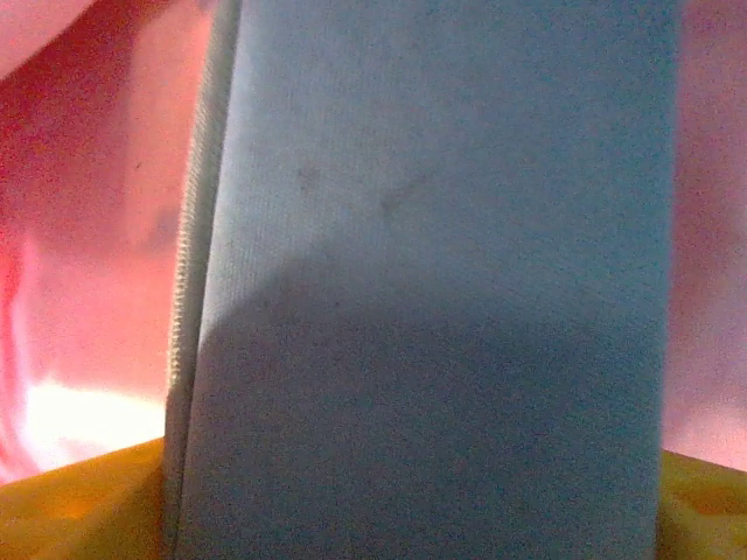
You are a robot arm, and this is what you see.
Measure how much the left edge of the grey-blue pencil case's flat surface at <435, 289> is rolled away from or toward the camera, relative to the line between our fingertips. 3° away from the camera.
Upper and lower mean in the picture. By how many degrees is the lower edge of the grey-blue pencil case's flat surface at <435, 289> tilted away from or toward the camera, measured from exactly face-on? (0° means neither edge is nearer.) 2° toward the camera.
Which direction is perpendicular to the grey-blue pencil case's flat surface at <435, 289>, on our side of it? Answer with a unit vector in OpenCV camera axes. (-0.07, -0.06, -1.00)
